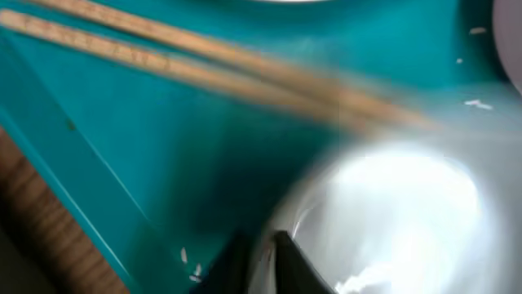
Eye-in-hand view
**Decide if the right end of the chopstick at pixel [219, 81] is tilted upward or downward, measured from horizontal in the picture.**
Downward

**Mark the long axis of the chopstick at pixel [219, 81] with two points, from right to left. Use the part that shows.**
[380, 129] and [0, 15]

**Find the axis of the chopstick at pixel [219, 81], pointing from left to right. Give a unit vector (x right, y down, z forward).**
x=0.96, y=0.29, z=0.00

